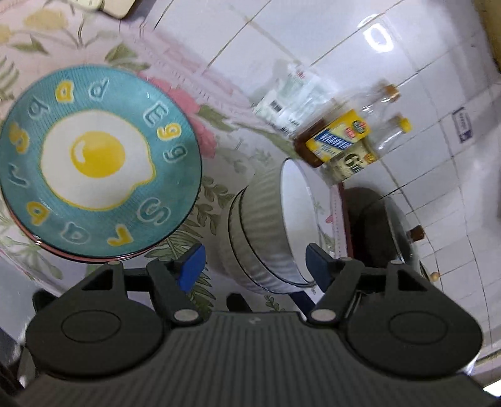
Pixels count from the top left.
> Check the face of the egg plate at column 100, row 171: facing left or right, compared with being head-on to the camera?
right
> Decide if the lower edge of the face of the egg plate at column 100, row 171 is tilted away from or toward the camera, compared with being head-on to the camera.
toward
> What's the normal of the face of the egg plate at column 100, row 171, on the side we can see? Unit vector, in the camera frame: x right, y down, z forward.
x=0.64, y=-0.42, z=-0.64
